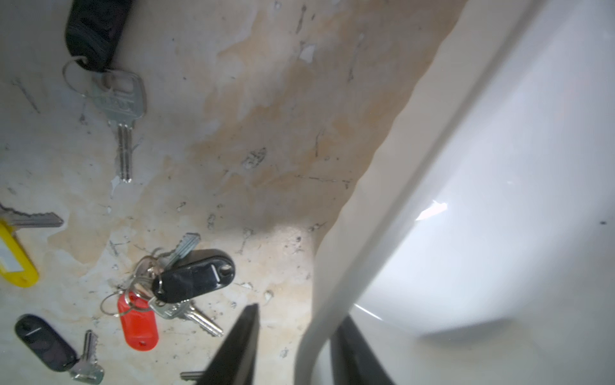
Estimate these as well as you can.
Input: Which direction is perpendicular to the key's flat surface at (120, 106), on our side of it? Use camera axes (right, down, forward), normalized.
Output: (-0.03, 0.32, -0.95)
